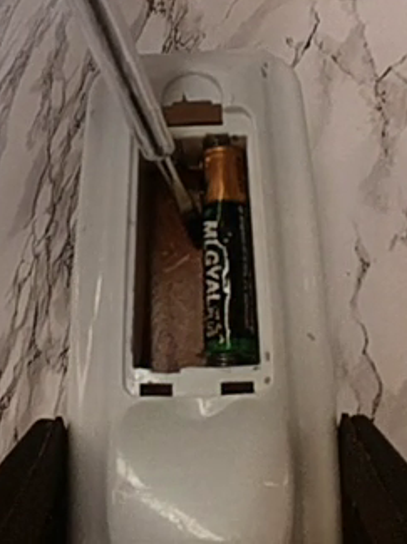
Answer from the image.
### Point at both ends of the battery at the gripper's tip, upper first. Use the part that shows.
column 220, row 135 and column 234, row 365

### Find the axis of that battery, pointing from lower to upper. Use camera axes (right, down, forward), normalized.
x=-0.04, y=-0.95, z=0.32

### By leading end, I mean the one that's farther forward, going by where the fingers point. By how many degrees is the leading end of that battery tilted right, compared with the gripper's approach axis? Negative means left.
-1

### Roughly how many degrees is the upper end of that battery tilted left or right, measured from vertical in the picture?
Left by 3 degrees

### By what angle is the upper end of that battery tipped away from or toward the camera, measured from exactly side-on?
Away by 22 degrees

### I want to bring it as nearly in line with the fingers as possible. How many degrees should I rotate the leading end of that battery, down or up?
Turn it down by 35 degrees

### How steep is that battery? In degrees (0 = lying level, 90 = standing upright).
8 degrees

